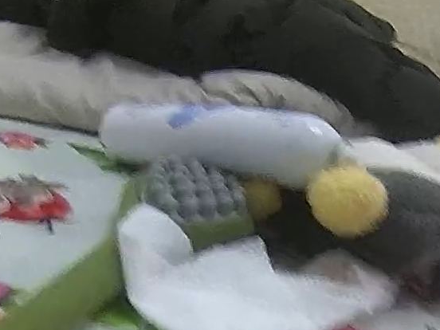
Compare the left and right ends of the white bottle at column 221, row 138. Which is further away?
left
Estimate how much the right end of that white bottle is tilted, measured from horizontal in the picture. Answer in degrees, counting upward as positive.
-7
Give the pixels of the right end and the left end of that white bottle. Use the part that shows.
column 341, row 158 and column 100, row 128
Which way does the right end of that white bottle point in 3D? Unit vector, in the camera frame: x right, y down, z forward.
[0.84, 0.13, -0.52]
